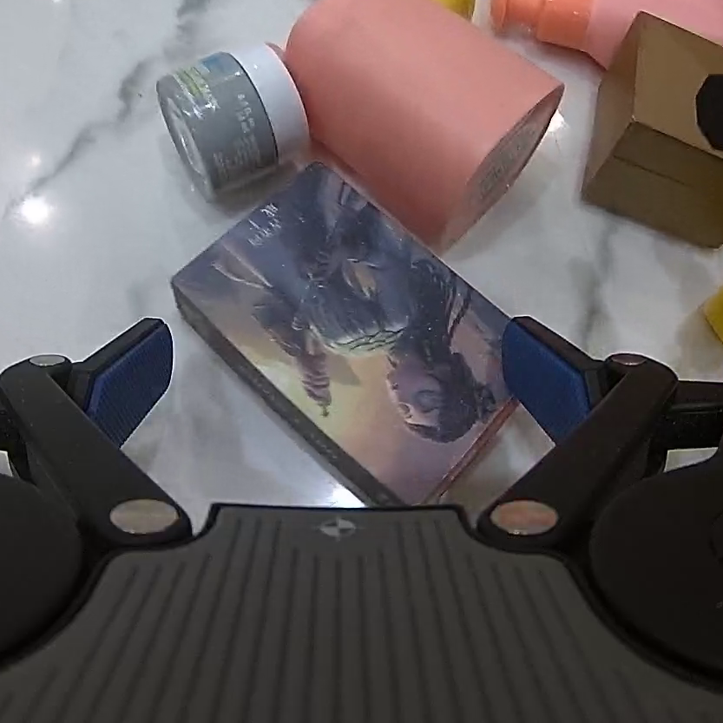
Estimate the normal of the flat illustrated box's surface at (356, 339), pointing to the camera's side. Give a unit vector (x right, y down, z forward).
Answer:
[0.10, -0.27, -0.96]
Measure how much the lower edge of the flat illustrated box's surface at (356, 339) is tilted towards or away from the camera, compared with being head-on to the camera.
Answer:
towards the camera by 17 degrees
